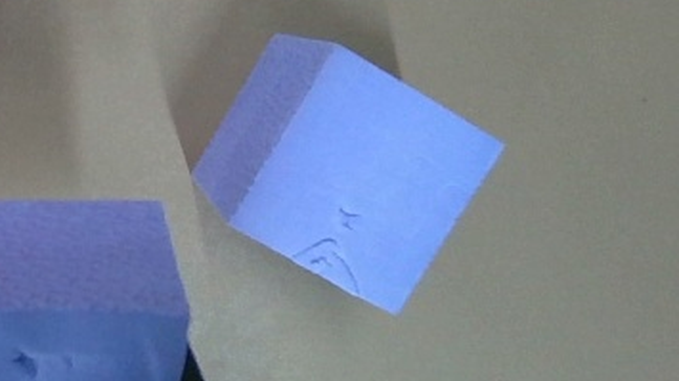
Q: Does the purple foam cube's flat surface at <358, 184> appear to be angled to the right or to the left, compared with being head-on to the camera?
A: to the right
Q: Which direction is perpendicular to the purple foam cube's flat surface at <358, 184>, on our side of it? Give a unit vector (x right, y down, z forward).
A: (0.36, 0.26, -0.90)
